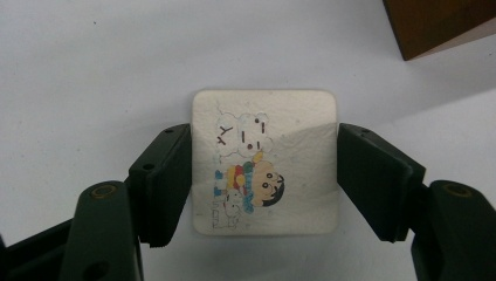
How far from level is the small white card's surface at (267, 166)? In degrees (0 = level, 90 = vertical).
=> 0 degrees
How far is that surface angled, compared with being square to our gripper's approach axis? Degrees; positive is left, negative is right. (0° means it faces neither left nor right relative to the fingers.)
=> -1
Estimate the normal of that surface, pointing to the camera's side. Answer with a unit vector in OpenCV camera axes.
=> (0.01, -0.01, -1.00)
